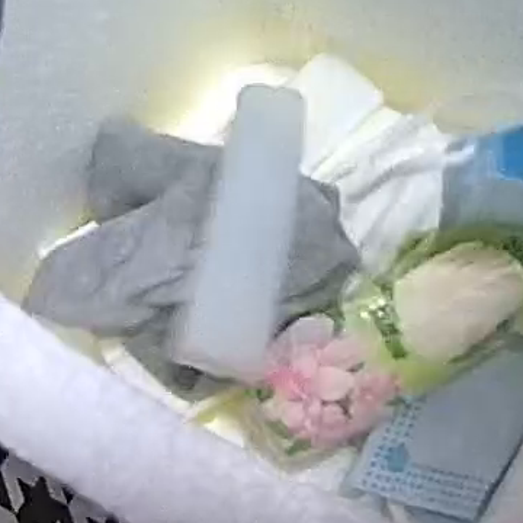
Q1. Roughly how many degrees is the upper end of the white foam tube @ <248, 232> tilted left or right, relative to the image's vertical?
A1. right by 12 degrees

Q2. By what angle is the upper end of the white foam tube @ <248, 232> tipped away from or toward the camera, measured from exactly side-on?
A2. away from the camera by 32 degrees

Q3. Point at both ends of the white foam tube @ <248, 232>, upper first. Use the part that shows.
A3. <278, 84> and <216, 377>

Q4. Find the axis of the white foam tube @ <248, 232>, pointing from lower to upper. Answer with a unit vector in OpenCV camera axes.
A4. (0.16, -0.86, 0.49)

